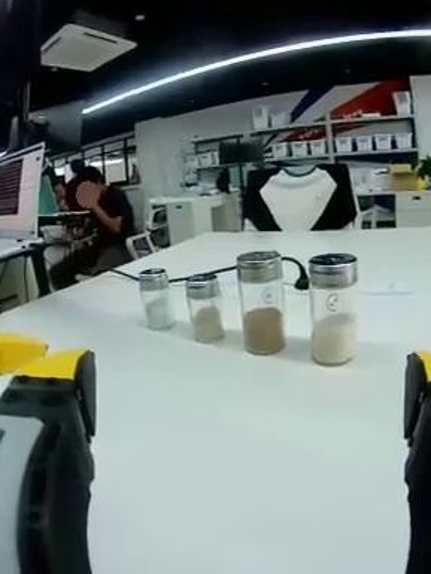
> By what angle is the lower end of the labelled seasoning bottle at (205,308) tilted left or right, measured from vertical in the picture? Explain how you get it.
Ends: lower (209,342); upper (201,274)
Result: right by 7°
